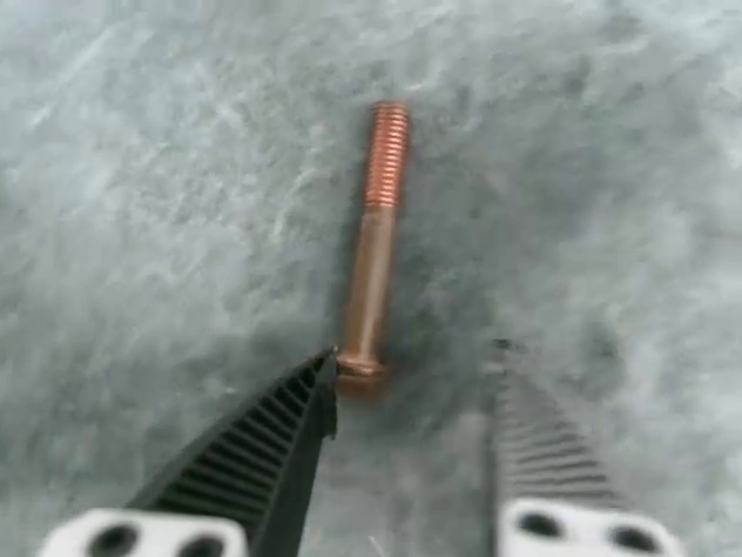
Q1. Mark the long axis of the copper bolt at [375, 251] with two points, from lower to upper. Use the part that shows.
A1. [352, 395] and [398, 102]

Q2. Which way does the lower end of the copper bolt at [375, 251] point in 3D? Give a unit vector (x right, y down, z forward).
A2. (-0.15, 0.99, -0.02)

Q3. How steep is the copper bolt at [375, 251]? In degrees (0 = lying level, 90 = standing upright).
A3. 1°.

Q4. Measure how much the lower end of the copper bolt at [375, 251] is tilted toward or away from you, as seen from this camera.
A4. Toward by 4°.

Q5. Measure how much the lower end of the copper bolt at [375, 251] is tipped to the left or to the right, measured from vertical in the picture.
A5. Left by 9°.

